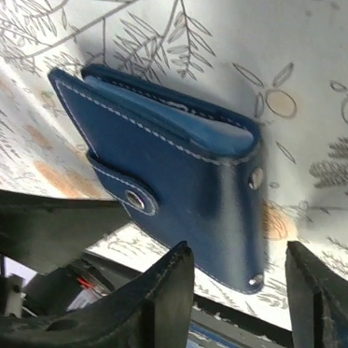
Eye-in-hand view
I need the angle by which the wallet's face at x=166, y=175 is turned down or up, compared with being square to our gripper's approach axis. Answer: down by 3 degrees
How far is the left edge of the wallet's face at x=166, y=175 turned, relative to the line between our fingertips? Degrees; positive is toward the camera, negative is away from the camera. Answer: -34
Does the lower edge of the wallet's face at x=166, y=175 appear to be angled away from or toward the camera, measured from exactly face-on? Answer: away
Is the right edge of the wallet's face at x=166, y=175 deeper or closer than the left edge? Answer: closer
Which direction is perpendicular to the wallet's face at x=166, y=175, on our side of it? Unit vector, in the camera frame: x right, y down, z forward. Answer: x=-0.63, y=0.64, z=-0.43
